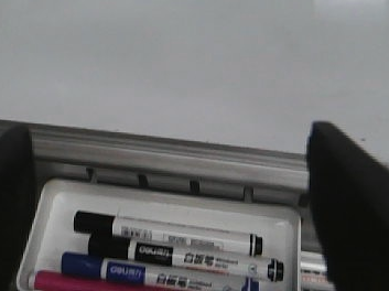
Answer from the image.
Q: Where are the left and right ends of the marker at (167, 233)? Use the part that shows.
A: (73, 220) and (262, 247)
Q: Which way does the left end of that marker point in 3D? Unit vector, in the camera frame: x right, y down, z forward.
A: [-0.99, -0.10, 0.11]
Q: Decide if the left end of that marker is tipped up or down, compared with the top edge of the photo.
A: up
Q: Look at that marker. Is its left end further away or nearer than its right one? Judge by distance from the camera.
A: further away
